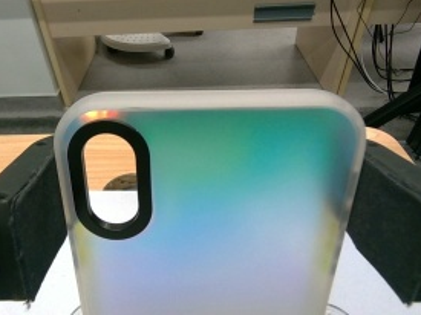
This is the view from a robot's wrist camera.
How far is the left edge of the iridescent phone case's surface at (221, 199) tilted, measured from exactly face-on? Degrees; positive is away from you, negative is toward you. -10
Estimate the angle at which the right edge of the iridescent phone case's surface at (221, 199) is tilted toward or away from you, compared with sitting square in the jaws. 0 degrees.
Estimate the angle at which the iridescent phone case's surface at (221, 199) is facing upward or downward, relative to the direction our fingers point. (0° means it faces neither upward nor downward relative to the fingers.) Down by 6 degrees.
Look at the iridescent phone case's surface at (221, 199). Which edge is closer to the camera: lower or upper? Upper.
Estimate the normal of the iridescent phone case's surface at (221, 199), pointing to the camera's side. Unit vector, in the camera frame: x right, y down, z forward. [0.12, 0.47, -0.88]
